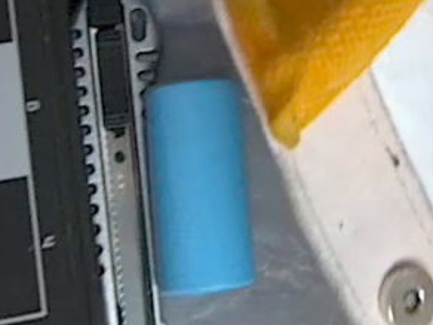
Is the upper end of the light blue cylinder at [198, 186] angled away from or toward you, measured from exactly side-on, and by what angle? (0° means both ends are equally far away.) 1° away
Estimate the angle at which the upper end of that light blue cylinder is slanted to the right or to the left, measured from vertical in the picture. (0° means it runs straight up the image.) 3° left
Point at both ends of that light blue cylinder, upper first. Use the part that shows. [193, 81] and [203, 295]
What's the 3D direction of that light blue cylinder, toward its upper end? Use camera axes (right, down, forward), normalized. x=-0.06, y=-1.00, z=0.04
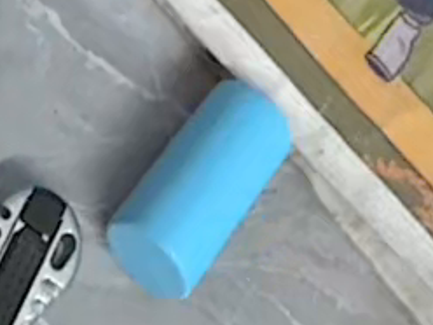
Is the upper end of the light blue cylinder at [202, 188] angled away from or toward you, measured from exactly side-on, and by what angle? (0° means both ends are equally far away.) 28° away
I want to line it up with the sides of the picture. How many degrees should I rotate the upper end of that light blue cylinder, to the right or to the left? Turn it 35° left
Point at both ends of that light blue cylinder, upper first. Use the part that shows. [266, 97] and [137, 281]
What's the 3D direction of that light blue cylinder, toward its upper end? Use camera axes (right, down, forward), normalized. x=0.54, y=-0.69, z=0.49
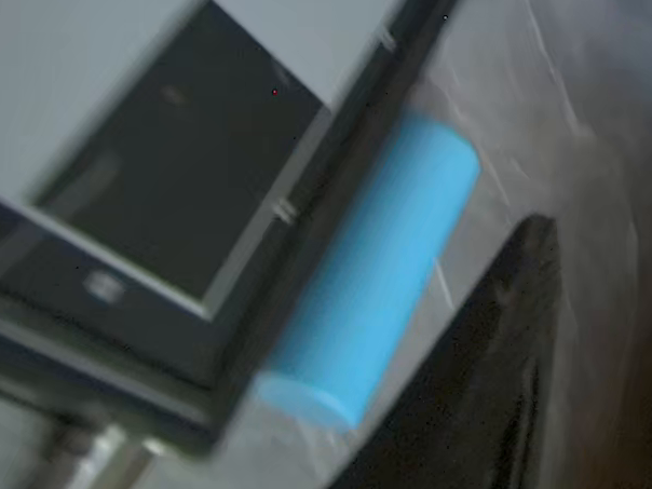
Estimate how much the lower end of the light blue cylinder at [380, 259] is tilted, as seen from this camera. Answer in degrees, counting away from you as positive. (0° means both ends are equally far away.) -15
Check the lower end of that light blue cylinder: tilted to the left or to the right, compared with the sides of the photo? Left
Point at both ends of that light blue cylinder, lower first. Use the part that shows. [304, 421] and [443, 126]
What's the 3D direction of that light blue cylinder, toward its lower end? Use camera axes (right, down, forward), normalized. x=-0.41, y=0.88, z=-0.25
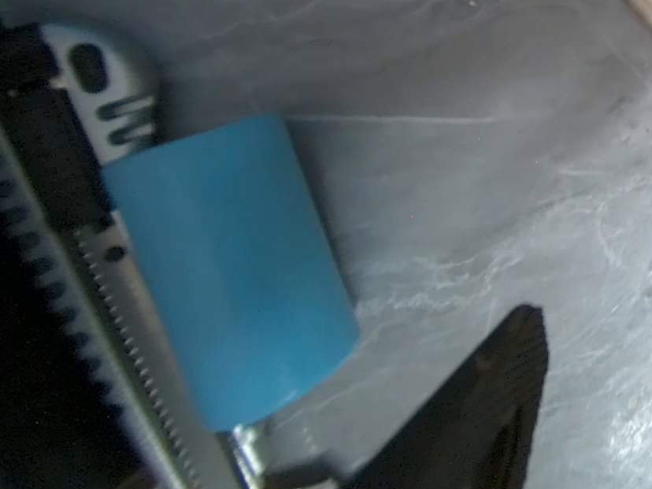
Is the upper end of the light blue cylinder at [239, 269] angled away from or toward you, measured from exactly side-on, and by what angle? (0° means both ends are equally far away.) 10° toward
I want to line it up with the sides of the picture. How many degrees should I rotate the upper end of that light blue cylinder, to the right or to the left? Turn it 22° right
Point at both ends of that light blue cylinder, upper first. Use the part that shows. [187, 137] and [292, 401]
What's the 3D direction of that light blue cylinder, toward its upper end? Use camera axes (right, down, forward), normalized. x=-0.38, y=-0.91, z=-0.18
